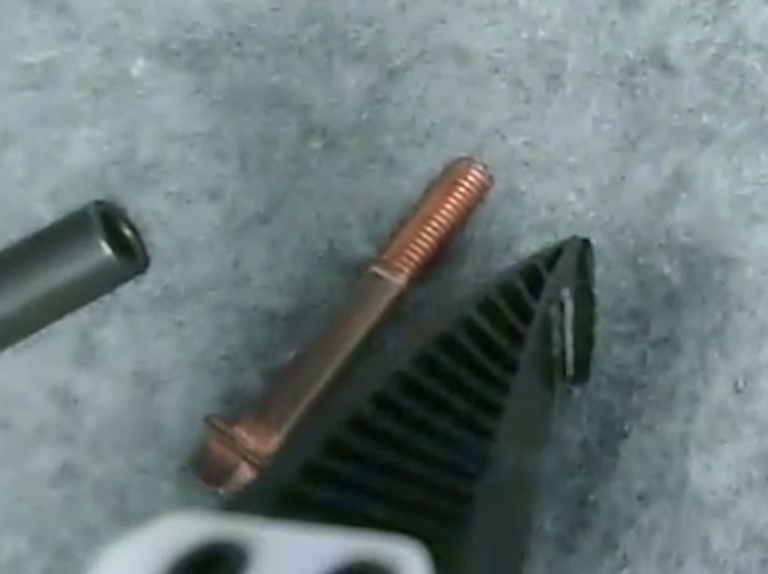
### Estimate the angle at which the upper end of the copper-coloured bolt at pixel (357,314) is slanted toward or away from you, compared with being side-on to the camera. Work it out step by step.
Ends: upper (480,163); lower (214,490)
Axis, lower to upper (right, down, forward): (0.61, -0.79, 0.09)
Result: Away by 3 deg

